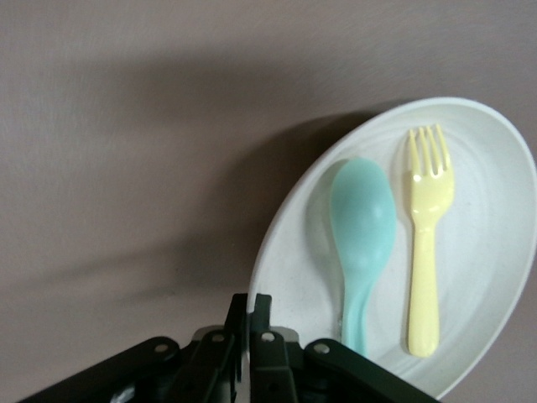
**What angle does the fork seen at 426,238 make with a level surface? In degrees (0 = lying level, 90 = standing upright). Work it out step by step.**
Ends: upper 432,125; lower 419,356
Axis, lower to upper (right, down, forward): [-0.12, -0.93, -0.34]
Up: [0.25, 0.28, -0.93]
Result: 2 degrees.

